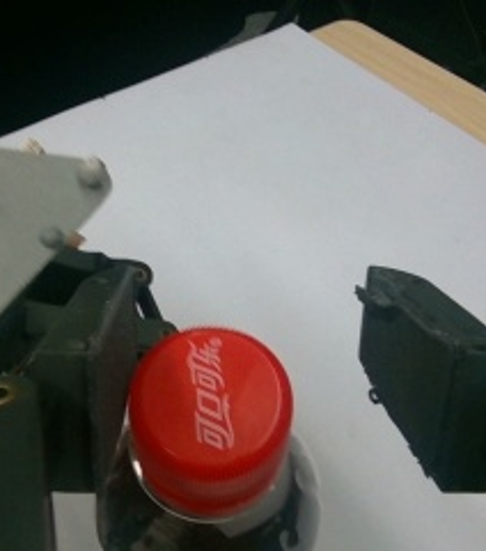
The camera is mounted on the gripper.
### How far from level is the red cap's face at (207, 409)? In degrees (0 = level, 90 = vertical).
7 degrees

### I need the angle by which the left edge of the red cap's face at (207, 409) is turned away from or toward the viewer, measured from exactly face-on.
0 degrees

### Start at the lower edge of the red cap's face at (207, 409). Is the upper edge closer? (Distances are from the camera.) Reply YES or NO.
NO

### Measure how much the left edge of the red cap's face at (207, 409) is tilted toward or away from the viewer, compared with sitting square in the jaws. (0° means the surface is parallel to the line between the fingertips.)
0 degrees

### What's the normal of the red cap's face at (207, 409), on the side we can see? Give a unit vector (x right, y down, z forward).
[0.06, -0.69, -0.72]

